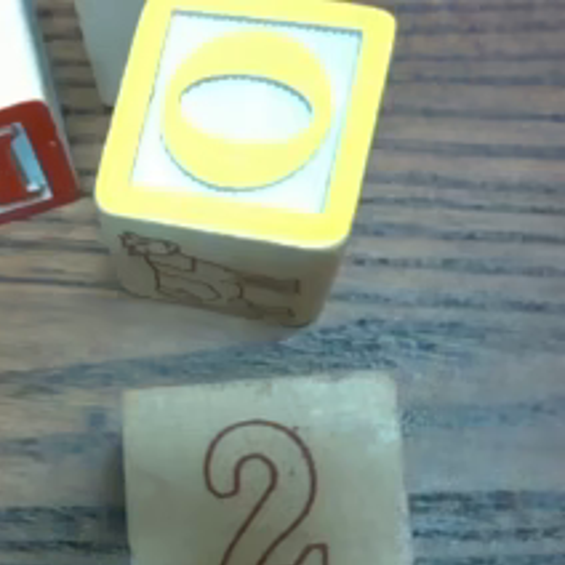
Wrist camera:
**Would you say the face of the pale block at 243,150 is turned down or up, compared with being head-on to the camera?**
up

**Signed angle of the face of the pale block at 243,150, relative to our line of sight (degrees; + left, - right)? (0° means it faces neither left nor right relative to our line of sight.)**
0

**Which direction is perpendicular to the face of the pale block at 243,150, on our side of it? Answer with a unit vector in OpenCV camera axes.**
[0.06, -0.34, -0.94]

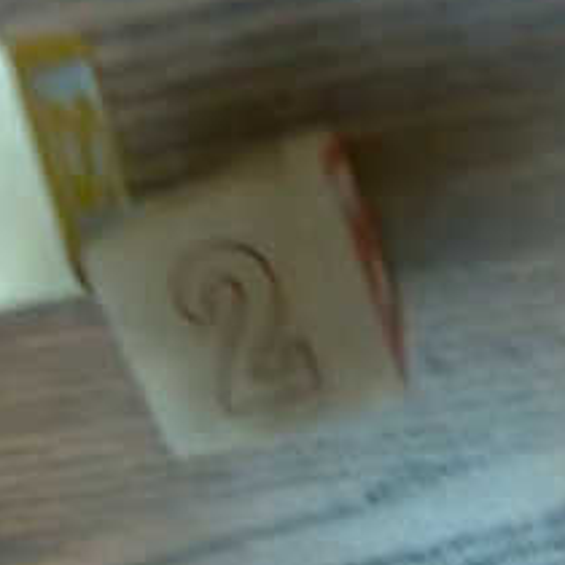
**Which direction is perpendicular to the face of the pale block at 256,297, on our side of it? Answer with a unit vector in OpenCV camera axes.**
[-0.12, 0.28, -0.95]

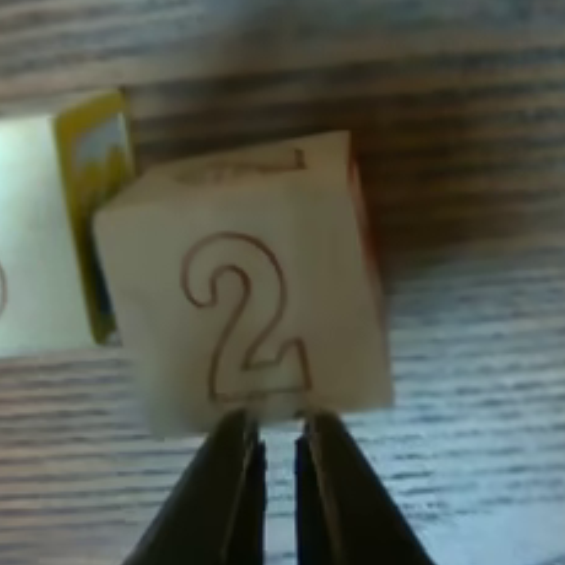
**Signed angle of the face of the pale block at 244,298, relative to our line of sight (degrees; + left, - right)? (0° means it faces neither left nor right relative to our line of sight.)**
7

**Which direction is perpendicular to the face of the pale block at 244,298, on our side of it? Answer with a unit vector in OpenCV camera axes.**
[-0.07, 0.27, -0.96]

